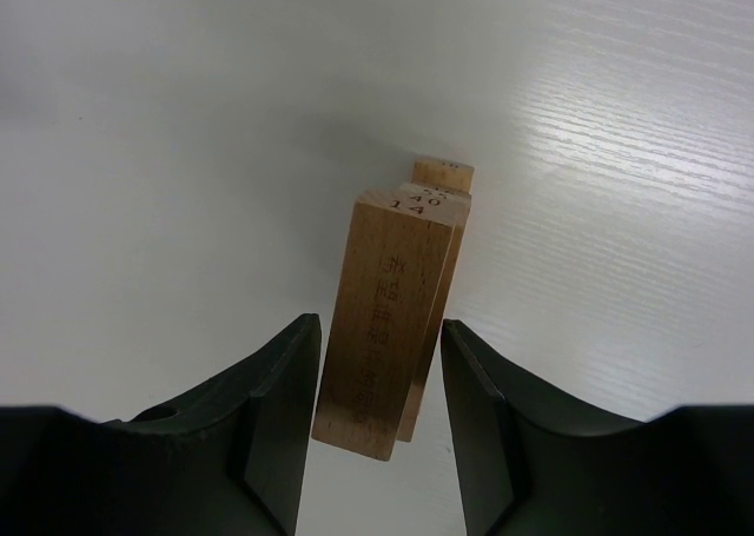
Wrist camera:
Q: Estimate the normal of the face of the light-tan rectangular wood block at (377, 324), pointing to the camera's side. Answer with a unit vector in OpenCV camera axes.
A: [-0.18, 0.30, -0.94]
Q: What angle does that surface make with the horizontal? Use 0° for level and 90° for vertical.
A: 4 deg.
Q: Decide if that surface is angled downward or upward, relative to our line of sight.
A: Downward.
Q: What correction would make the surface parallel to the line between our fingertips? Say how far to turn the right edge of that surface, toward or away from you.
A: Turn it away from me by 10 deg.
